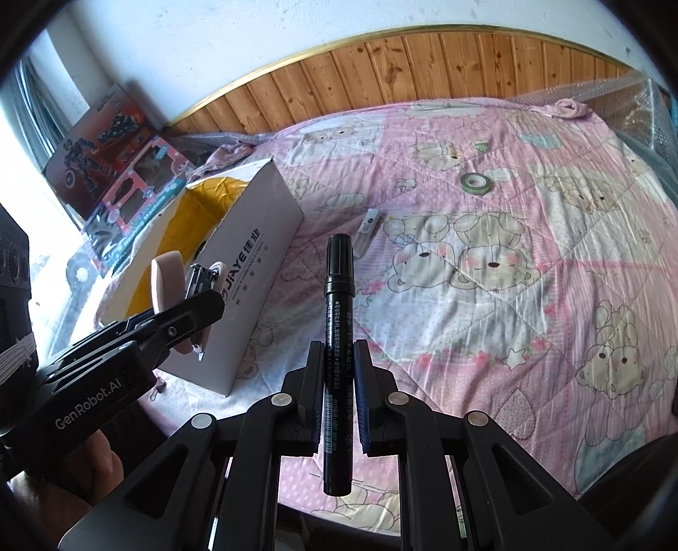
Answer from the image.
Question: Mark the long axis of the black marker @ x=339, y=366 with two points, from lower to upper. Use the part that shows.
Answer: x=337, y=496 and x=340, y=234

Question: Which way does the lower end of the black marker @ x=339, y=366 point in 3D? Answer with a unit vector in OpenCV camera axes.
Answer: [-0.01, 0.92, -0.40]

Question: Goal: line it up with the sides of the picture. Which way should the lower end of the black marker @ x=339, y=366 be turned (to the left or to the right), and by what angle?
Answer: turn it to the right by 1°

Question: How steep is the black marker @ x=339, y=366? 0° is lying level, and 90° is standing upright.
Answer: 12°

